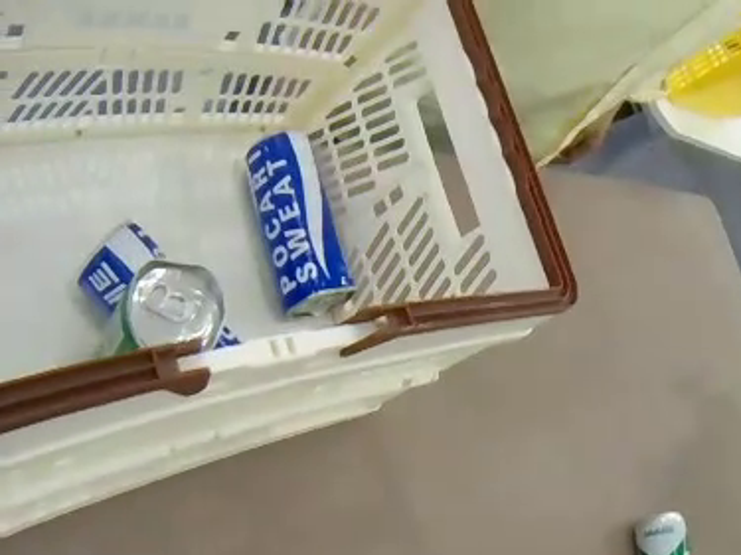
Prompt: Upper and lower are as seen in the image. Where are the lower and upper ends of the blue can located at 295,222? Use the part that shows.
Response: 322,309 and 270,135

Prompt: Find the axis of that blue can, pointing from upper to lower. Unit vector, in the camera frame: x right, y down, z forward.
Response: (0.33, 0.91, -0.26)

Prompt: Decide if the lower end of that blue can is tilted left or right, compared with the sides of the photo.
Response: Right.

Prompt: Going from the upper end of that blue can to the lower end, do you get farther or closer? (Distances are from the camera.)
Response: Closer.

